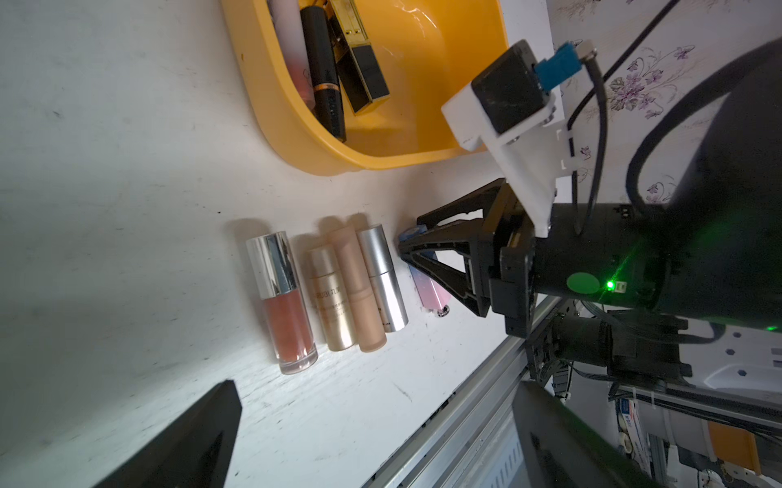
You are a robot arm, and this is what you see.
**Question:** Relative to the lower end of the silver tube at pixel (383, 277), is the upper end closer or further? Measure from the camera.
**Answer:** closer

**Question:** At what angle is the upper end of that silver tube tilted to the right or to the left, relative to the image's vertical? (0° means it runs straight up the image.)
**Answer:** to the left by 16 degrees

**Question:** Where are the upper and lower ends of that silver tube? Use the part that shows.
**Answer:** (368, 226) and (398, 330)

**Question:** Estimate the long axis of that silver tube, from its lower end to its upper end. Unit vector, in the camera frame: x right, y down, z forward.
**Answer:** x=-0.28, y=-0.95, z=-0.13

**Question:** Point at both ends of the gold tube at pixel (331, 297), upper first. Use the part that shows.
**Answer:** (320, 246) and (342, 350)

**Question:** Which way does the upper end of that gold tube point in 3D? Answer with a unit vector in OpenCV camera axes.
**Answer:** x=-0.21, y=-0.98, z=-0.04

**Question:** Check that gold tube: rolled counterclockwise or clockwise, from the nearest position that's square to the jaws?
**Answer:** counterclockwise

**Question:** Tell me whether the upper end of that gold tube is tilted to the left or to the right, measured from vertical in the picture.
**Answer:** to the left

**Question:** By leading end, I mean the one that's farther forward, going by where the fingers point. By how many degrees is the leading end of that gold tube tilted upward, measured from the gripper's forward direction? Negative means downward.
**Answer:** 65

